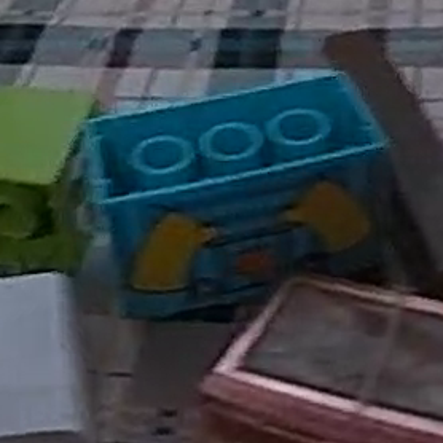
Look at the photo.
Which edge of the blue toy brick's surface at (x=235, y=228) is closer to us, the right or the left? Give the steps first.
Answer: Normal (right, down, forward): x=0.20, y=0.64, z=-0.75
Result: the left edge
